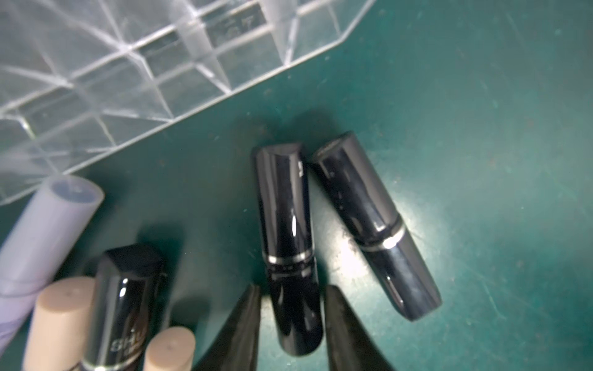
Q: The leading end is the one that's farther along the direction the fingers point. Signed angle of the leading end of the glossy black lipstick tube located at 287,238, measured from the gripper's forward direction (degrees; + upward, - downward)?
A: 73
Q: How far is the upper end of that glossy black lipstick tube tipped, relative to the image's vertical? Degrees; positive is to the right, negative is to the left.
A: -7
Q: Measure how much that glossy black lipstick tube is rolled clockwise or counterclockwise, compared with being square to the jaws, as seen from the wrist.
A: counterclockwise by 7 deg
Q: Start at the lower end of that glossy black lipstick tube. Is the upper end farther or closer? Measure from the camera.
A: closer
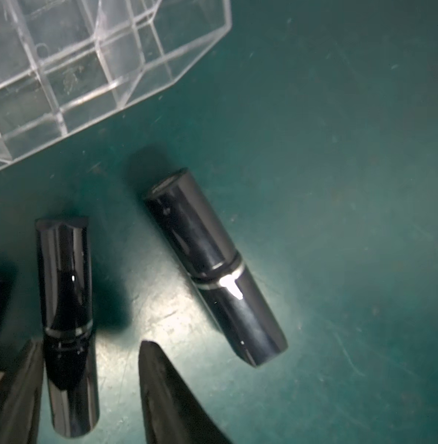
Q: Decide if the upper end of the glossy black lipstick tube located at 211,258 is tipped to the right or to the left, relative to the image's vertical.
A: to the left
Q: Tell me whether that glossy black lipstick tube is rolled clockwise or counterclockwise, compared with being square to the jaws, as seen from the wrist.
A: counterclockwise
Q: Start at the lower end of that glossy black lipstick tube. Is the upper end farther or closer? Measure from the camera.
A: closer
